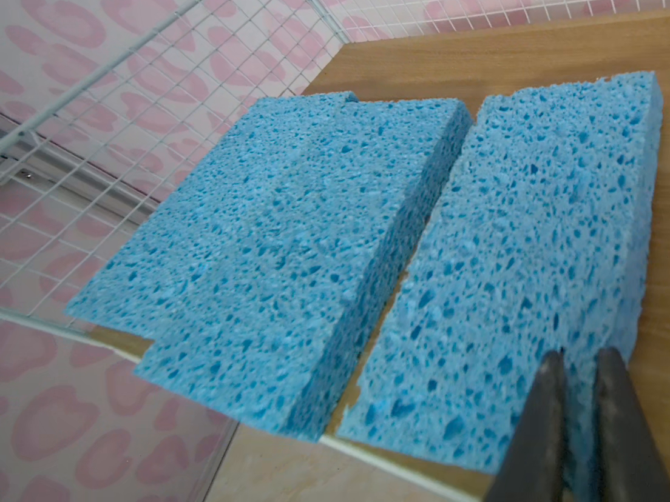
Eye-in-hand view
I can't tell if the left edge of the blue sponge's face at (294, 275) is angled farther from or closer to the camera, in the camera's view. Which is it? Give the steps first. Normal (right, down, forward): [-0.63, -0.48, -0.61]
Result: farther from the camera
